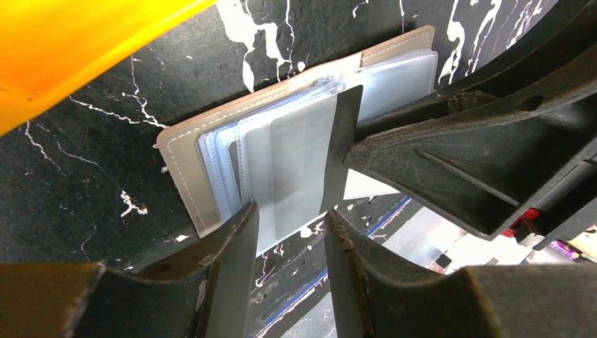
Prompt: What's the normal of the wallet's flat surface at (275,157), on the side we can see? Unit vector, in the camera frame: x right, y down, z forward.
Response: x=0.51, y=0.58, z=-0.64

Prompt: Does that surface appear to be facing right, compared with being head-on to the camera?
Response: Yep.

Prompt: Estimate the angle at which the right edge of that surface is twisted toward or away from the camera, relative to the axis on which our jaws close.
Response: 30 degrees away.

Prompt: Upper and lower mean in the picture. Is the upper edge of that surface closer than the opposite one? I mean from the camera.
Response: Yep.

